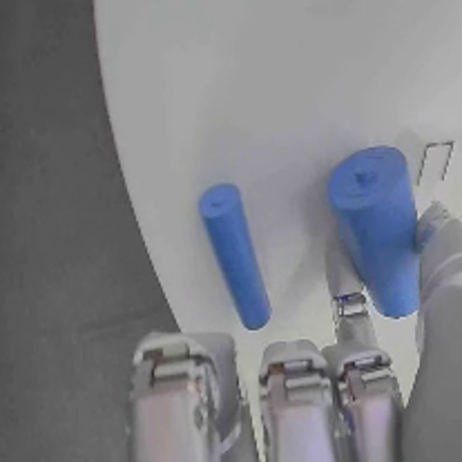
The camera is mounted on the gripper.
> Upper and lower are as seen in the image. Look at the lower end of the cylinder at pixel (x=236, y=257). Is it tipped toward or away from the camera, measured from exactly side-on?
Away from the camera.
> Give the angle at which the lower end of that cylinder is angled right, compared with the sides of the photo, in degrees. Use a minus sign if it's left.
19
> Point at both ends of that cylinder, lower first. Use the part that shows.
(x=262, y=326) and (x=213, y=186)
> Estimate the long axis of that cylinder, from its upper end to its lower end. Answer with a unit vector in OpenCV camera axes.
[0.32, 0.75, 0.58]
